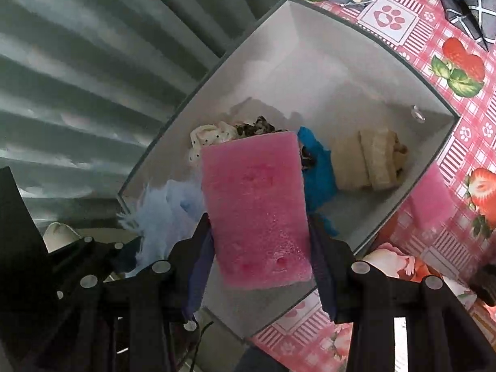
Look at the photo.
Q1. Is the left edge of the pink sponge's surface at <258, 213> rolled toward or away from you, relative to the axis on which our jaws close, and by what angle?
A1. away from me by 4 deg

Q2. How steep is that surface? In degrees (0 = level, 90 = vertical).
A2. 15 deg

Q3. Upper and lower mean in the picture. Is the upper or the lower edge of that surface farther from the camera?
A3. the lower edge

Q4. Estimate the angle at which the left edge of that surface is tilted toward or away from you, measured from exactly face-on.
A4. away from me by 5 deg

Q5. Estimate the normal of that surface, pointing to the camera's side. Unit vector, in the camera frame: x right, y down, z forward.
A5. [-0.13, 0.17, -0.98]

